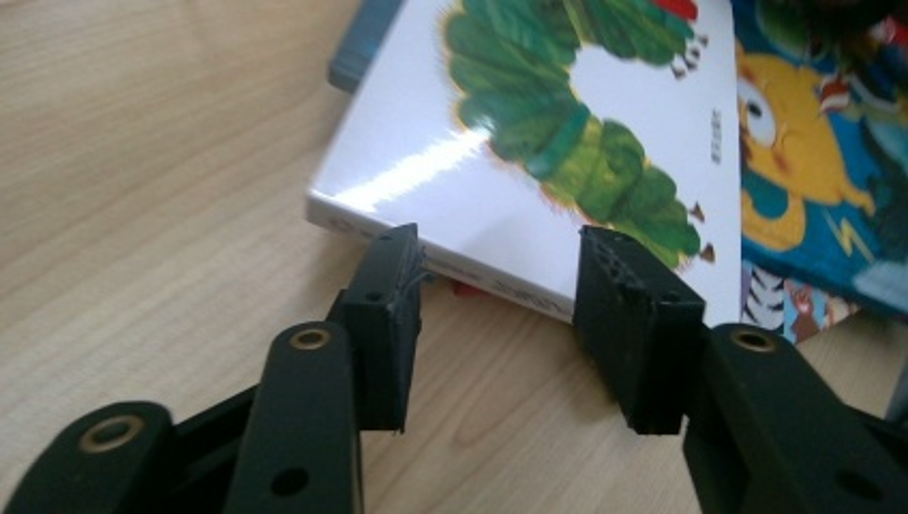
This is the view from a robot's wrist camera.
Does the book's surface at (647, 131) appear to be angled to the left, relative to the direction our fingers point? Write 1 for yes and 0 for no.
0
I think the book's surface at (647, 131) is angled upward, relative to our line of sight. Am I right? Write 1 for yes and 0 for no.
1
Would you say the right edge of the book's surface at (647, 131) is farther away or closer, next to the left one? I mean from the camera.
farther away
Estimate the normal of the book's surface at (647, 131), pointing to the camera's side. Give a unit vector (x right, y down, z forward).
x=0.36, y=-0.35, z=-0.86
